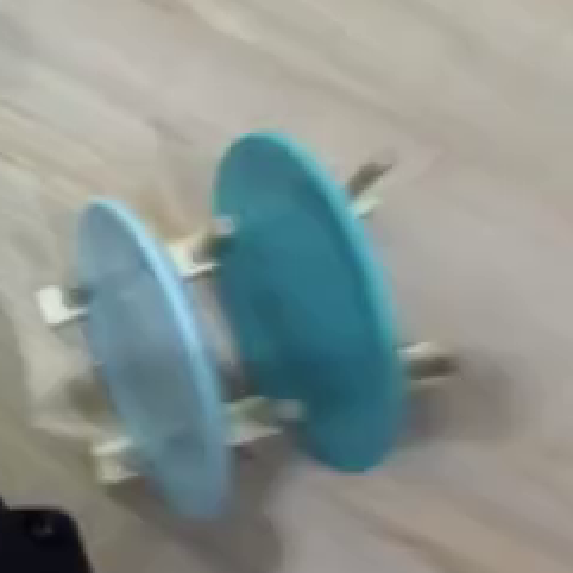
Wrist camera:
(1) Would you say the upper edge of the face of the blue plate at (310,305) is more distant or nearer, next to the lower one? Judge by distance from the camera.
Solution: nearer
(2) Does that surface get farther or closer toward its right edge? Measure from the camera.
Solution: closer
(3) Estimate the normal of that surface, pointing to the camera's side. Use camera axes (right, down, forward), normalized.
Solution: (-0.90, 0.27, -0.35)
